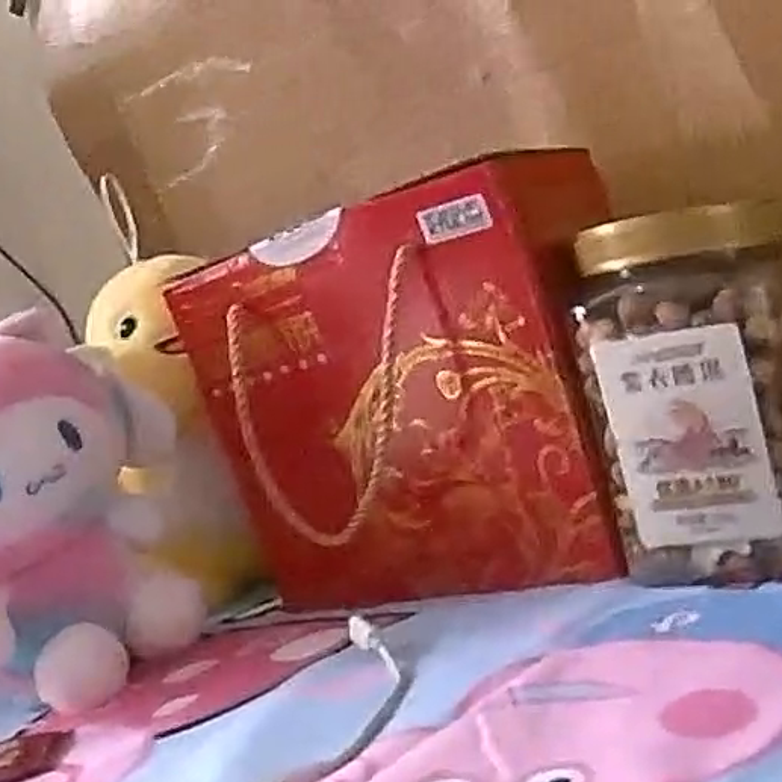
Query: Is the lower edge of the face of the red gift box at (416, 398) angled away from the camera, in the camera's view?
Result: yes
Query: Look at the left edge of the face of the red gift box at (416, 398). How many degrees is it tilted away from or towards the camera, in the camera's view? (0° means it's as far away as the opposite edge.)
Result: 32° away from the camera
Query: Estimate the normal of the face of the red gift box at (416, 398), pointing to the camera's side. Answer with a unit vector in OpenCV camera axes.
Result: [-0.53, 0.23, -0.82]
